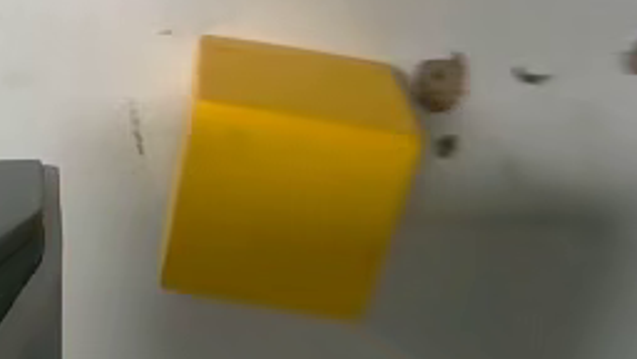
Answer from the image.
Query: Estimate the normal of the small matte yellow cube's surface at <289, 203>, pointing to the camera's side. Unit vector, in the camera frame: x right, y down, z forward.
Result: x=0.10, y=0.43, z=-0.90
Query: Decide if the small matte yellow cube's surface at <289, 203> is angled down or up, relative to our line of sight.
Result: down
